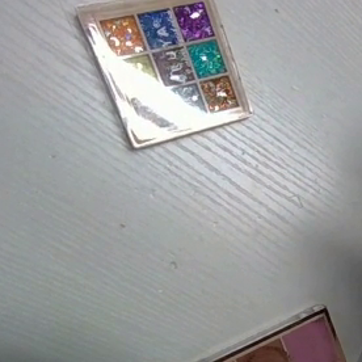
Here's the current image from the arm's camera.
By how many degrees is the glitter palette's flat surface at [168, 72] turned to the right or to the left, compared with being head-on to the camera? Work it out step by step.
Normal (right, down, forward): [0.13, -0.06, -0.99]
Result: To the right by 8 degrees.
